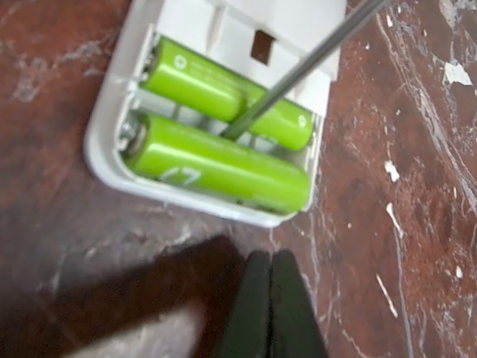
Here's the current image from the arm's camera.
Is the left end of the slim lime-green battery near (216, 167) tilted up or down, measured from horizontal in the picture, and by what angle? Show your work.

Ends: left (121, 135); right (309, 198)
Result: 18° up

